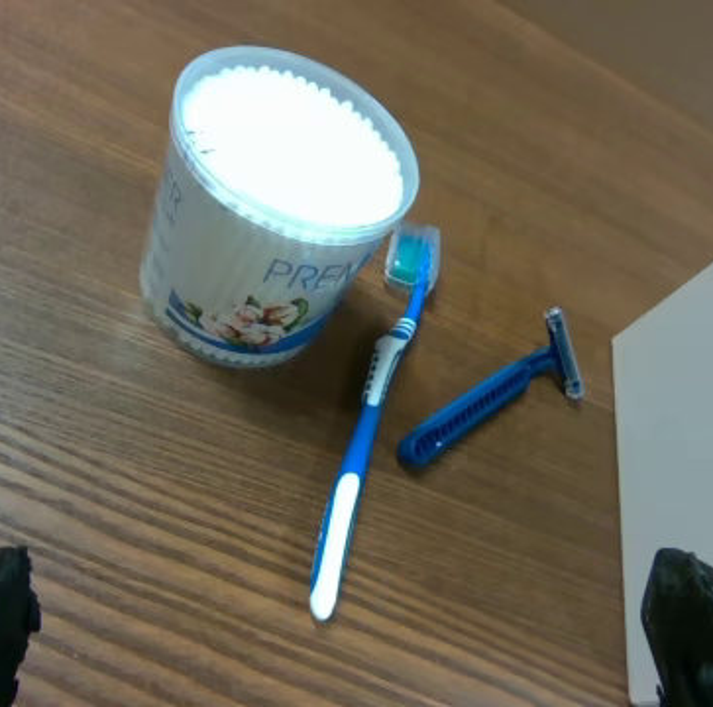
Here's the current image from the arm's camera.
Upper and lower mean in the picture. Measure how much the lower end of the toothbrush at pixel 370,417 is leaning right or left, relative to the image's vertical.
Left by 17°.
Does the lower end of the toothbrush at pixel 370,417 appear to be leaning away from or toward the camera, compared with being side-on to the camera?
Toward.
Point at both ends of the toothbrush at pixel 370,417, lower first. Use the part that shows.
308,616 and 429,226
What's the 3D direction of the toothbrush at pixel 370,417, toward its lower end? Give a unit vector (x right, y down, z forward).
(-0.26, 0.73, -0.63)
